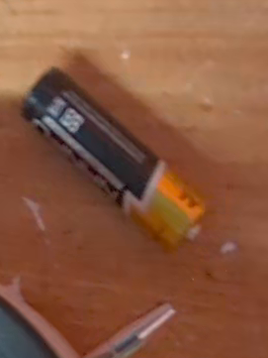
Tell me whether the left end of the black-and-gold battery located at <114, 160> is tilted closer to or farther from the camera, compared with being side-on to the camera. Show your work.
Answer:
Ends: left <34, 84>; right <194, 236>
Axis, right to left (right, down, forward): (-0.73, -0.66, 0.15)
Result: farther from the camera
